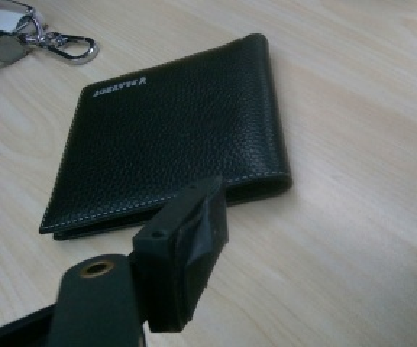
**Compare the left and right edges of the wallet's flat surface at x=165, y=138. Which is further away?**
left

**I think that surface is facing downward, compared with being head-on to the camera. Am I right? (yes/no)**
no

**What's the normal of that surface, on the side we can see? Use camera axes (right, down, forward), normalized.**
x=-0.42, y=-0.49, z=-0.77

